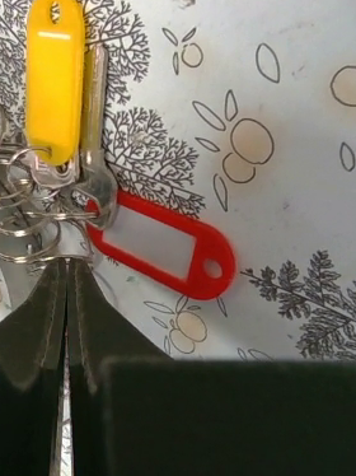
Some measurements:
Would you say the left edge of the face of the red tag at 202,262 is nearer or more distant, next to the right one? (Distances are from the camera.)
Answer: more distant
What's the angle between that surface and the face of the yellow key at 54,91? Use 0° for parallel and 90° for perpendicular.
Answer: 7 degrees
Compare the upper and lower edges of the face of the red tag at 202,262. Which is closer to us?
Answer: upper
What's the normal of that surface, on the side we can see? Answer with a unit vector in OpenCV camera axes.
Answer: [-0.53, 0.36, -0.77]
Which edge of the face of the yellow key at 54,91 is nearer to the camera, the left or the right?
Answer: right
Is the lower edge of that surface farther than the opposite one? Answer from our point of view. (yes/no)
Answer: yes
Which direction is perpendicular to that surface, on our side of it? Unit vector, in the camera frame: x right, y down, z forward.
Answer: [-0.44, 0.35, -0.83]
